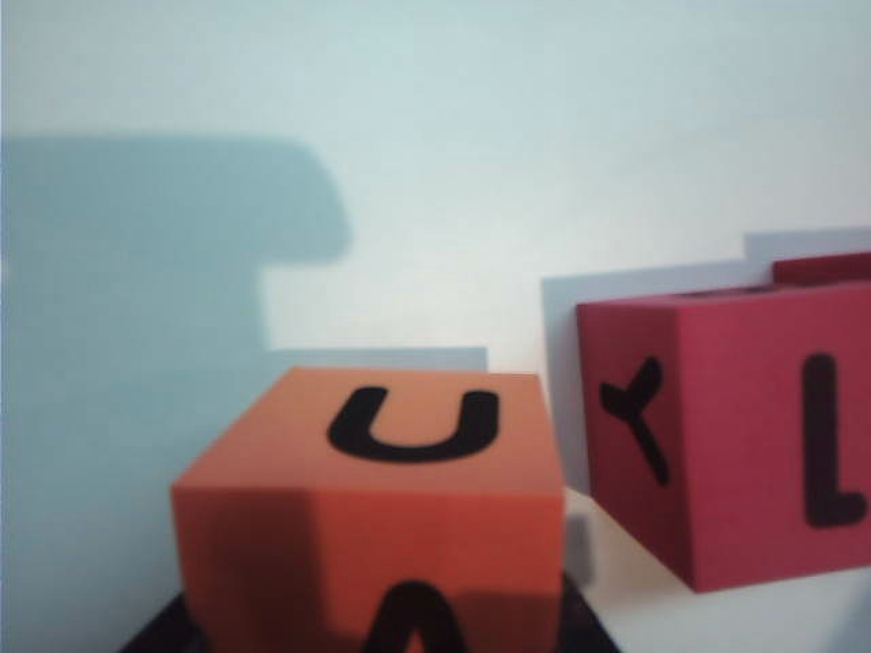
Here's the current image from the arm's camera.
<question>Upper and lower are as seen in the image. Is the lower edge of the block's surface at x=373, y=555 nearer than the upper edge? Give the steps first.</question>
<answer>Normal (right, down, forward): (-0.03, 0.15, -0.99)
Result: nope</answer>
